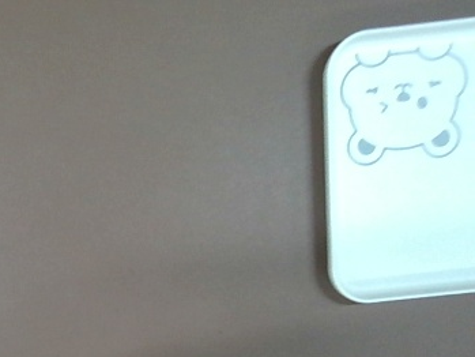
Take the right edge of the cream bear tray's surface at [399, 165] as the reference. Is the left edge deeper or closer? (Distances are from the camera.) Closer
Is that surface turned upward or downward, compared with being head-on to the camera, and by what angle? 8 degrees upward
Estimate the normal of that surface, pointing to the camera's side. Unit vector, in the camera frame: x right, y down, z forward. [0.33, -0.13, -0.93]
